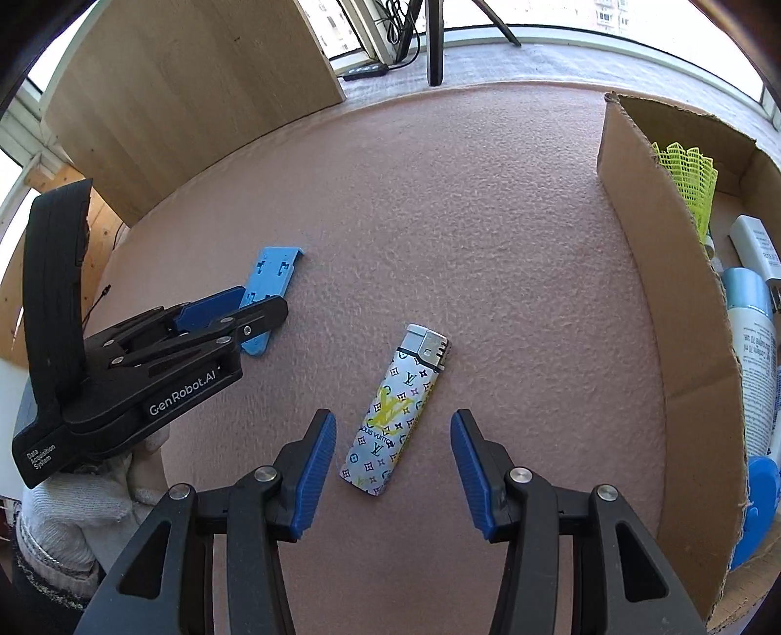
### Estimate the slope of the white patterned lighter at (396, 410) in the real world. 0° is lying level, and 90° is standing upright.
0°

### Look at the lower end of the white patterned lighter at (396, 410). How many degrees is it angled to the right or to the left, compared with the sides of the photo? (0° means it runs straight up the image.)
26° left

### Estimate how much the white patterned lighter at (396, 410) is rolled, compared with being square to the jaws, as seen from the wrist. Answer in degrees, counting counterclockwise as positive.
-27

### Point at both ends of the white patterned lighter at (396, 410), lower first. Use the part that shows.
(357, 488) and (433, 331)

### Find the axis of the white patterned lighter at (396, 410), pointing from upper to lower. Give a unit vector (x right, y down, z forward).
[-0.43, 0.88, -0.21]

